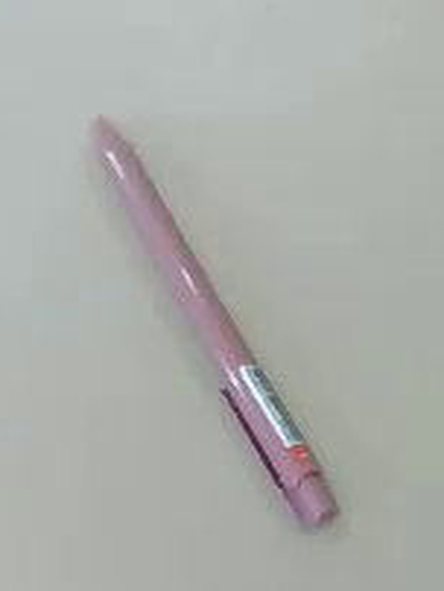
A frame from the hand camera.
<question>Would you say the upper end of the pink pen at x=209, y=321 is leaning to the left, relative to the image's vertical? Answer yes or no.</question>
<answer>Yes.</answer>
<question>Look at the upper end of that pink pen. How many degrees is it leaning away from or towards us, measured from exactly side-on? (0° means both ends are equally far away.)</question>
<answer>32 deg away from us.</answer>
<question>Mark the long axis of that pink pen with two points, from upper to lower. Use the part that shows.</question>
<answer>x=99, y=117 and x=326, y=521</answer>
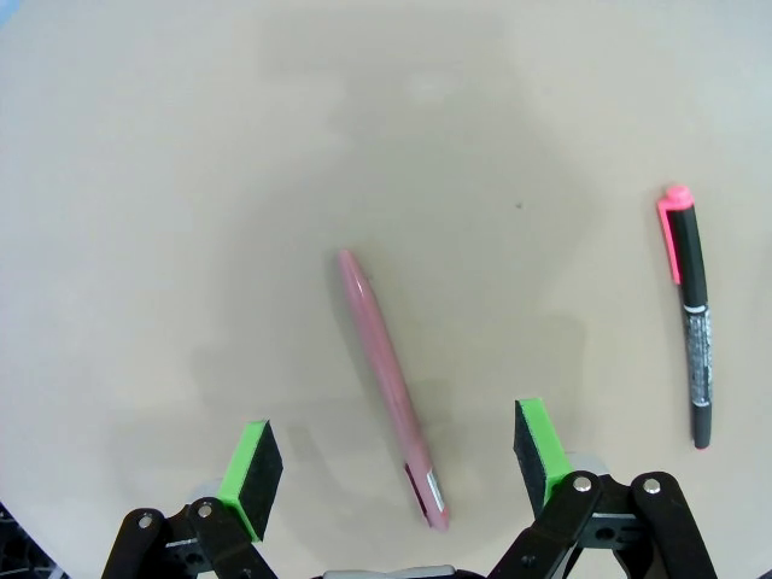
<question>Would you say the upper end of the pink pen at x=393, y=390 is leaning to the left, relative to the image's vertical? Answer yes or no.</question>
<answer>Yes.</answer>
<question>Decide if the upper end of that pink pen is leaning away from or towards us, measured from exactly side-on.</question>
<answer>Towards us.</answer>
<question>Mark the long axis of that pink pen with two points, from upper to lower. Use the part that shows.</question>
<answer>x=346, y=248 and x=442, y=531</answer>
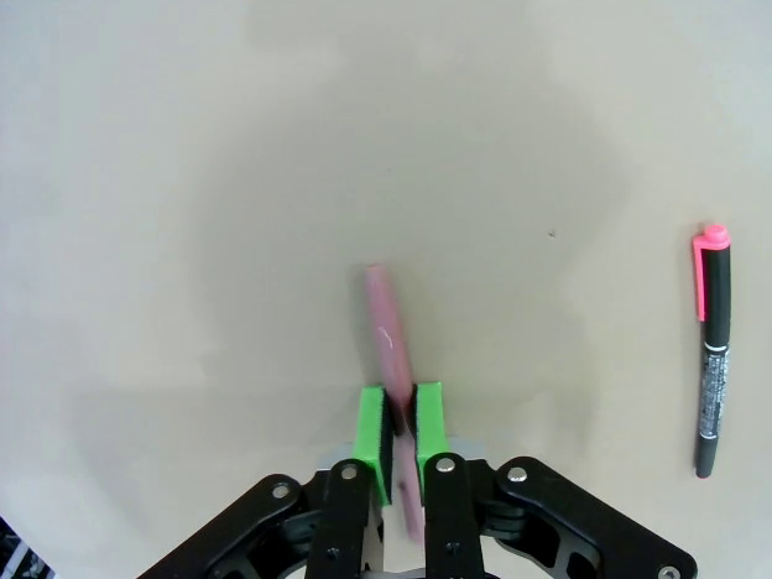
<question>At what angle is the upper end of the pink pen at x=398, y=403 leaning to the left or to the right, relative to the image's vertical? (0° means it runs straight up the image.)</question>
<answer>8 deg to the left.</answer>
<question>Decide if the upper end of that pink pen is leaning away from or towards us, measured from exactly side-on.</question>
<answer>Towards us.</answer>
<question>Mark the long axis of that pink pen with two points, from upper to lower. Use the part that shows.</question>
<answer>x=380, y=264 and x=418, y=541</answer>
